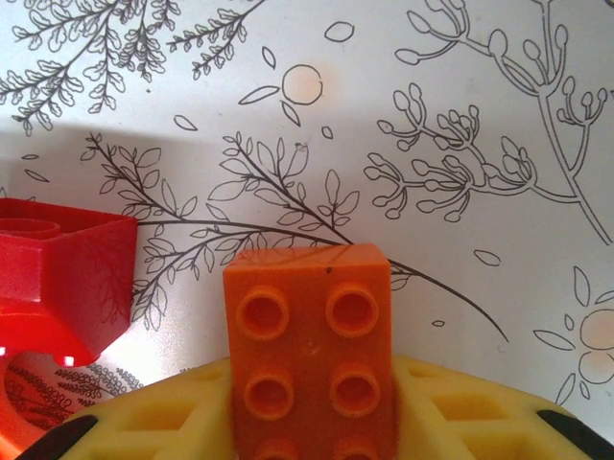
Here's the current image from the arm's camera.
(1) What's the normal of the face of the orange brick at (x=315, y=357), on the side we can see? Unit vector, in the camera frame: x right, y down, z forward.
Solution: (0.00, 0.13, -0.99)
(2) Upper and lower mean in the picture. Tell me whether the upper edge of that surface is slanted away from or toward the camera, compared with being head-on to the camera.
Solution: toward
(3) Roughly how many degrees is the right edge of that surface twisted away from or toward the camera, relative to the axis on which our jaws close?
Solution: 0°
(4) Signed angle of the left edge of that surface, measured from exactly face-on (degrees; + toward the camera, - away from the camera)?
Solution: 1
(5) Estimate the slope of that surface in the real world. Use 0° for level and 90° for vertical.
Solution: 2°
